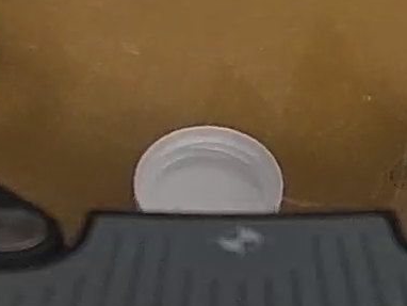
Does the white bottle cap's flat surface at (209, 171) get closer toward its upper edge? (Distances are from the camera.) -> no
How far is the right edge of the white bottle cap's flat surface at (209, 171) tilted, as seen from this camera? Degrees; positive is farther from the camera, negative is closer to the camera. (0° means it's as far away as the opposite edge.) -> -1
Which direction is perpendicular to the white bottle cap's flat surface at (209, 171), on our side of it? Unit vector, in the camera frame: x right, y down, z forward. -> x=-0.01, y=-0.47, z=-0.88
